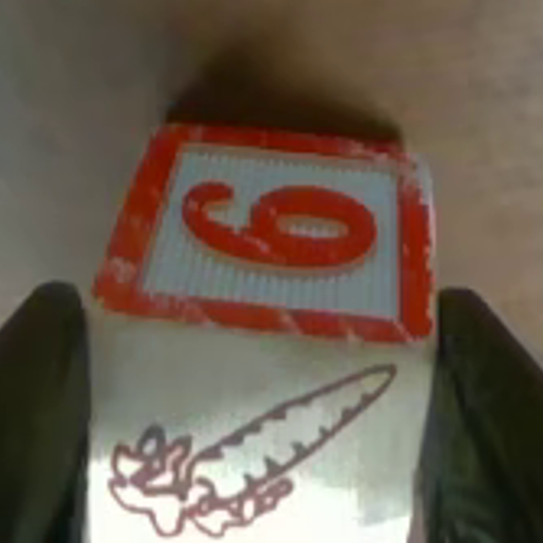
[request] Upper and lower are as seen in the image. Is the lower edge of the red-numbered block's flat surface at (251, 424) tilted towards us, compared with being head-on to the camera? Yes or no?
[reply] no
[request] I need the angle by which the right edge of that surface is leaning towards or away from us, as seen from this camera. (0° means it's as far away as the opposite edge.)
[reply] 3° towards us
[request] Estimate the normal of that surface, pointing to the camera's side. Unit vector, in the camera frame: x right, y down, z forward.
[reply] (-0.03, 0.38, -0.92)
